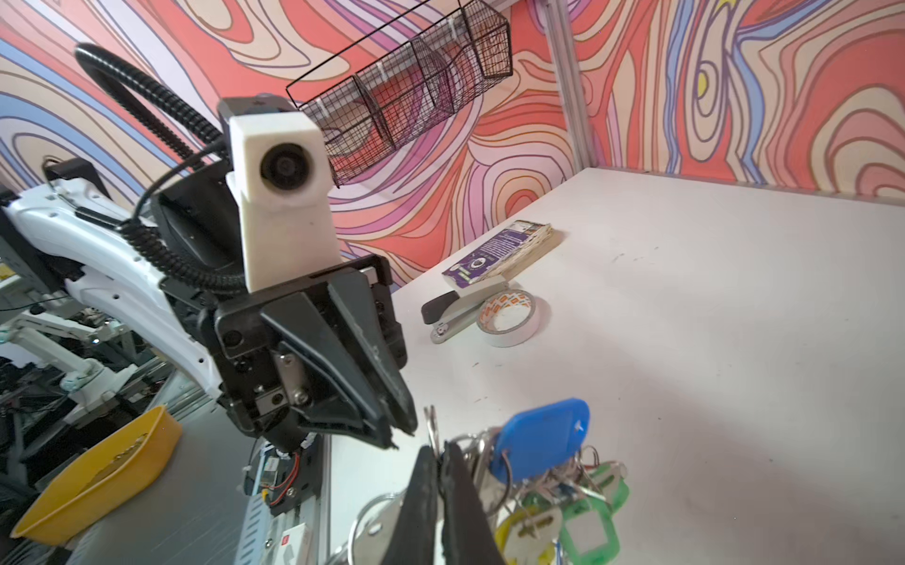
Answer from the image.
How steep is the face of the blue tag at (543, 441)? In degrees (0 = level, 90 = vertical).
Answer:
84°.
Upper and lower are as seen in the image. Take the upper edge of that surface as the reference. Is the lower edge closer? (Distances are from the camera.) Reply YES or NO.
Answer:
NO
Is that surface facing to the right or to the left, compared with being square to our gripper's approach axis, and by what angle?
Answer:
31° right.
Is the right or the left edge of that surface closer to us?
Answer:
Left.
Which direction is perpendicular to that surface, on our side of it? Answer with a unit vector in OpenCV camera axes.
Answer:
[0.55, 0.11, -0.83]
